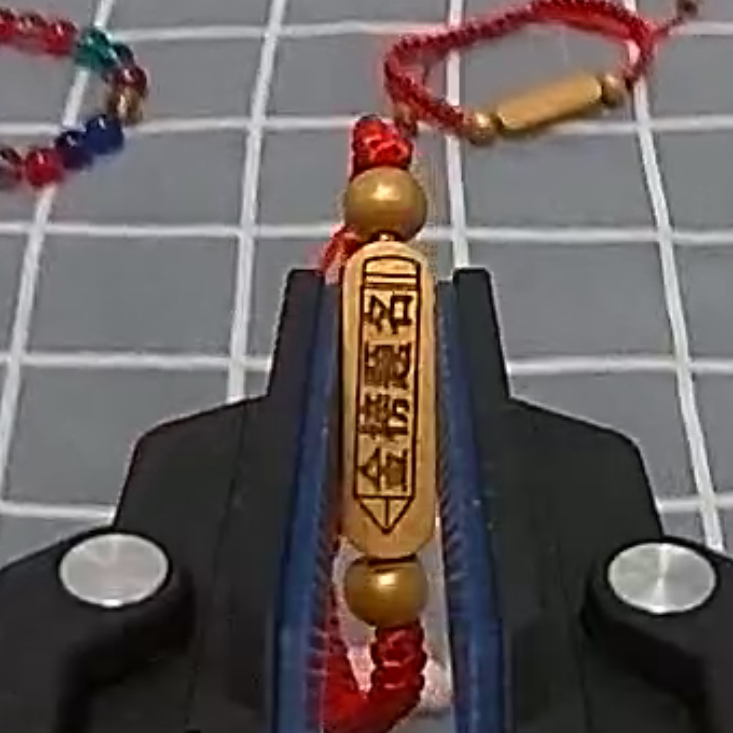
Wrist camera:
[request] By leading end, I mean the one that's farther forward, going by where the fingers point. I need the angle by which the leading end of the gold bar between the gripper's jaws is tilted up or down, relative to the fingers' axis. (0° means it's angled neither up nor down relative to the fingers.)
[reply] 61 degrees up
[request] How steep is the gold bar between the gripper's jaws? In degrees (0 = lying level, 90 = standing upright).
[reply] 37 degrees
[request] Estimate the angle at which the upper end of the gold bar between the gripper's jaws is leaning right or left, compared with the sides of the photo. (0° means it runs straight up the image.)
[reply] 1 degree left
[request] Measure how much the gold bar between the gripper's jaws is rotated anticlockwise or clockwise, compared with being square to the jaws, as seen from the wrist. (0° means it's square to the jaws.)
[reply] 1 degree anticlockwise
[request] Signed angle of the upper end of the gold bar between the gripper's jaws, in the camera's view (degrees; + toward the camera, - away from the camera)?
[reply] 4
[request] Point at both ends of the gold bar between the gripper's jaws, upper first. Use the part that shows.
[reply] (385, 242) and (389, 559)
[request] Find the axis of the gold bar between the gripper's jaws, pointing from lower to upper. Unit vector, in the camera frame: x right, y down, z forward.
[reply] x=-0.01, y=-1.00, z=-0.04
